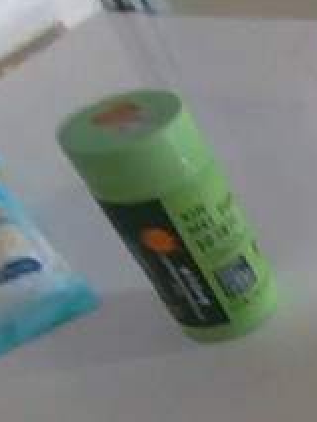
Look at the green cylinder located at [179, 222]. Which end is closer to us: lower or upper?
upper

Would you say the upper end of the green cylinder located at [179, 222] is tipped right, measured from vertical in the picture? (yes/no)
no

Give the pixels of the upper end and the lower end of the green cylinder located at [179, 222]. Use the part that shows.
[106, 98] and [244, 332]

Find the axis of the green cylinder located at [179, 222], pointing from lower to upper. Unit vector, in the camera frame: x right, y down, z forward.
[-0.40, -0.80, -0.44]

